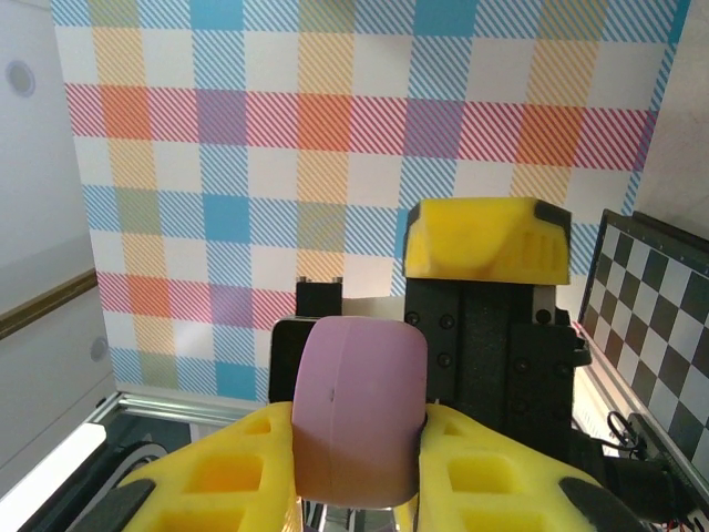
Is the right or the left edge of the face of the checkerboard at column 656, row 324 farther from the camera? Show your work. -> Normal (right, down, forward): [-0.99, -0.09, 0.11]
Result: Left
